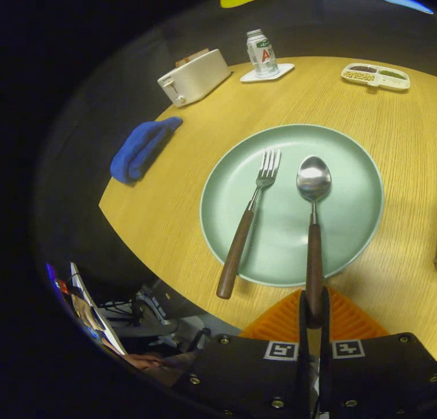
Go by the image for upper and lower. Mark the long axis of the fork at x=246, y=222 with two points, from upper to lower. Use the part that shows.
x=279, y=149 and x=221, y=298
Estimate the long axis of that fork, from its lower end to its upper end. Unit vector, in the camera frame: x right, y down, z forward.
x=0.37, y=-0.82, z=0.43
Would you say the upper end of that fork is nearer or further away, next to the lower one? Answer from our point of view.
further away
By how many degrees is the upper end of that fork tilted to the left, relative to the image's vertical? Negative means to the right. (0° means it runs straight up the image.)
-21
